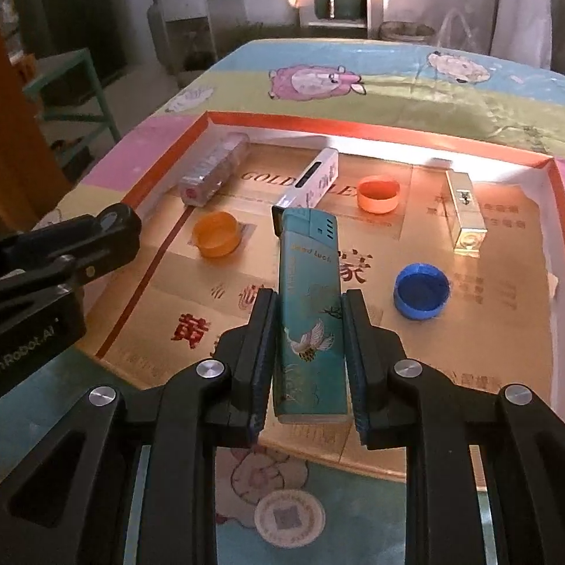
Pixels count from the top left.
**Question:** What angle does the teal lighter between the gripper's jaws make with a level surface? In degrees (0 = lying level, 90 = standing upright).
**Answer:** 3°.

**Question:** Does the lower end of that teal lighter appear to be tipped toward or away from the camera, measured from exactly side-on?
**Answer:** Toward.

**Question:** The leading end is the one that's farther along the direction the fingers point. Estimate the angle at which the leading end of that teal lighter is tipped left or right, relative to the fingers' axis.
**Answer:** Left by 2°.

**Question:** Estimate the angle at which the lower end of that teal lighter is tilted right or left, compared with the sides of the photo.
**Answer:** Right by 2°.

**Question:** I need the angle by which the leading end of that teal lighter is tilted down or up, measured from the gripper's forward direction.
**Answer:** Up by 32°.

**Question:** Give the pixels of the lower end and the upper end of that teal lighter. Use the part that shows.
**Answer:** <313, 423> and <305, 206>

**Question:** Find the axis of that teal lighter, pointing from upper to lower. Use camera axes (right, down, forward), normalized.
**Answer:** (-0.01, 0.86, -0.51)

